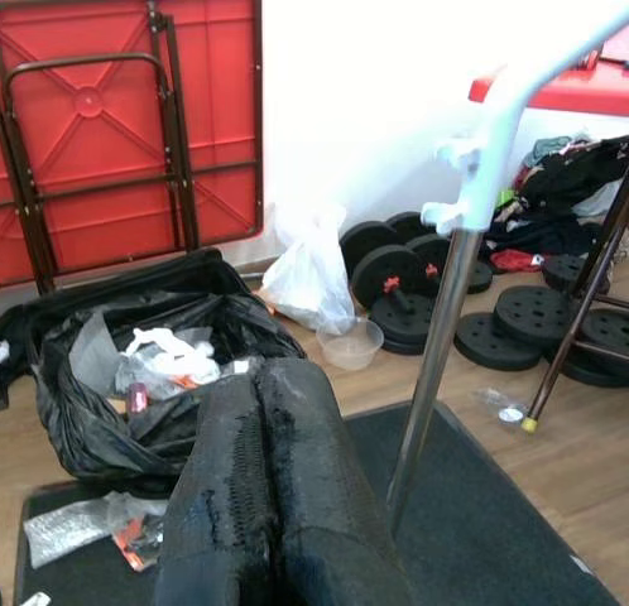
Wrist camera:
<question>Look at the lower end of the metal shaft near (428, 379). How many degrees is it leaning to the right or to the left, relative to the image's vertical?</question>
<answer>14° left</answer>
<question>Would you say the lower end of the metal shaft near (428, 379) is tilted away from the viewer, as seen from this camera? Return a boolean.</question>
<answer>true</answer>
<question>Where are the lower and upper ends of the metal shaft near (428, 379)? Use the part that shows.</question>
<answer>(389, 531) and (466, 231)</answer>
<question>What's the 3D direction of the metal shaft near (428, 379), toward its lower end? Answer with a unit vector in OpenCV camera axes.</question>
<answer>(-0.09, 0.86, 0.50)</answer>
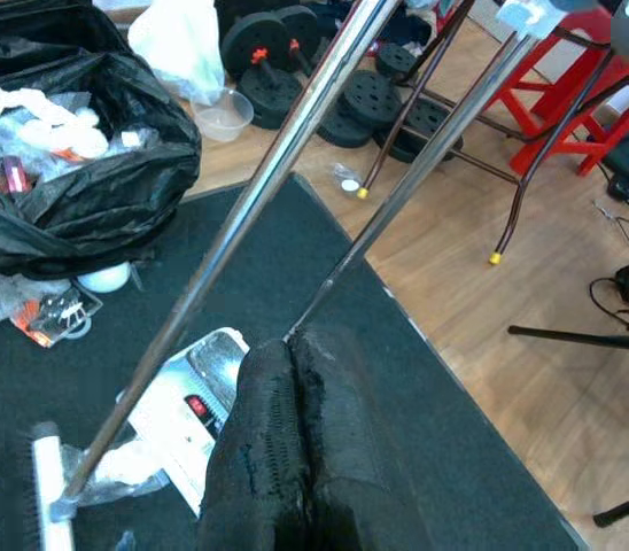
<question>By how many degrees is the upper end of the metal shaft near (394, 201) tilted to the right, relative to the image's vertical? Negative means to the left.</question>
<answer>38</answer>
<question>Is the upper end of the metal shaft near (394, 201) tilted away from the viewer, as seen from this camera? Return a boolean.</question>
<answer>false</answer>
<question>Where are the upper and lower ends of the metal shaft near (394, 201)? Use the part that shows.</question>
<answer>(527, 33) and (287, 336)</answer>
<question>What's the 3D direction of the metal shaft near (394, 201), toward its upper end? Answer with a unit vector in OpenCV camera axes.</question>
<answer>(0.39, -0.54, -0.74)</answer>
